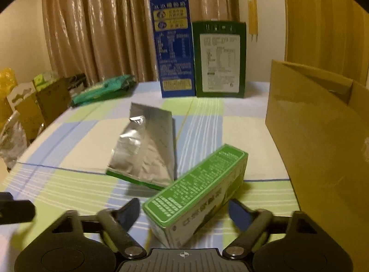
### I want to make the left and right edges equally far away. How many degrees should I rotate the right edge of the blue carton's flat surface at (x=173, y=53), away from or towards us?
turn it 8 deg away from us

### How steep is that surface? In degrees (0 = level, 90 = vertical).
89 deg

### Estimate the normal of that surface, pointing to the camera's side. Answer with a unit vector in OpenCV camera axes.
[-0.08, 0.55, -0.83]

